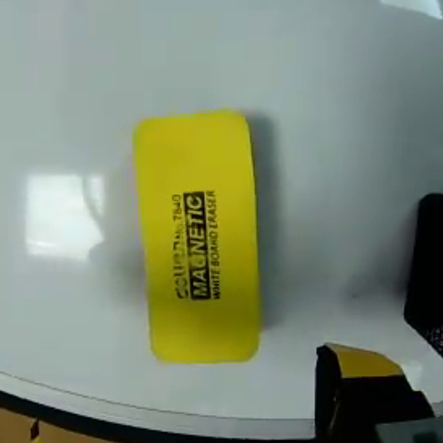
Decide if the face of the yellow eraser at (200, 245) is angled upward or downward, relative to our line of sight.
downward
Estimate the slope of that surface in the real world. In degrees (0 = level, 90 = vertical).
2°
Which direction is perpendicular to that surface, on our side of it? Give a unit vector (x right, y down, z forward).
[-0.03, 0.12, -0.99]
